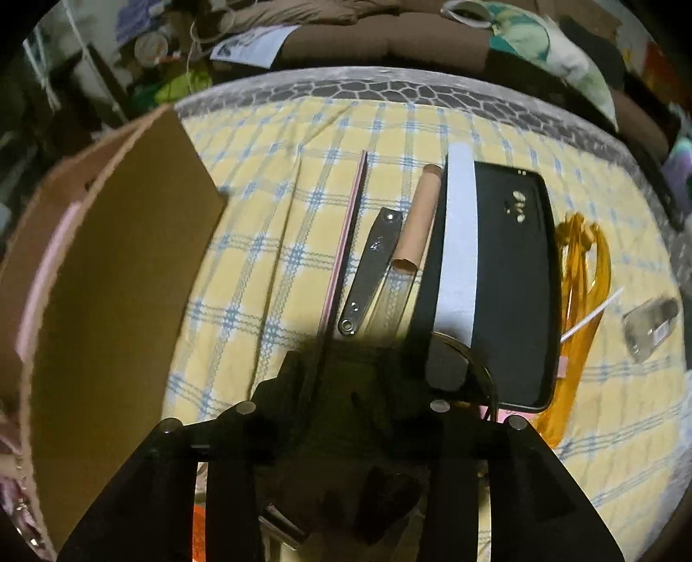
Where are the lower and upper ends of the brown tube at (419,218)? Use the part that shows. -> (401,271) and (435,165)
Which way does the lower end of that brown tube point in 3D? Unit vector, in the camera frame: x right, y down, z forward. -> (-0.38, 0.85, -0.35)
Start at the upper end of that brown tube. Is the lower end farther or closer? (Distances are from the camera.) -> Closer
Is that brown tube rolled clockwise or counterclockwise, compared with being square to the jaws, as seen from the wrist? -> Clockwise
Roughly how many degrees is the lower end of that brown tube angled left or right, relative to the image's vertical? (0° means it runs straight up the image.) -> 17 degrees left
